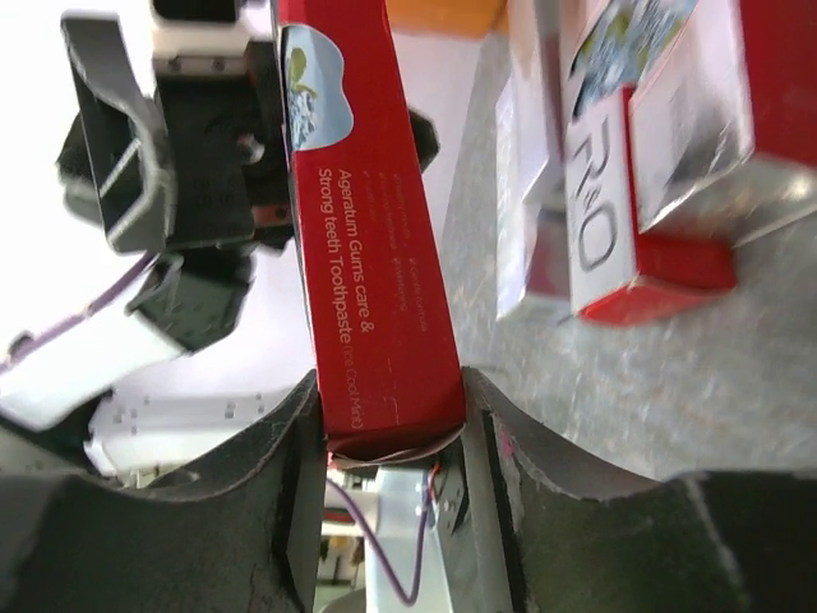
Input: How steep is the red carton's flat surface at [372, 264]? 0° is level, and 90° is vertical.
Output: 88°
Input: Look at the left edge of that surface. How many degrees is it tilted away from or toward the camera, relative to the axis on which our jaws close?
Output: Toward by 9°
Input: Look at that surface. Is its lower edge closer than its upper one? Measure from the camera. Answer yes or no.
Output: Yes
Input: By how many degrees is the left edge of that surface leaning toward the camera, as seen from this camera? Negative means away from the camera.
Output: 6
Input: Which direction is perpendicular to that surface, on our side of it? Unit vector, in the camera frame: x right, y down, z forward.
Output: x=0.16, y=-0.34, z=-0.93
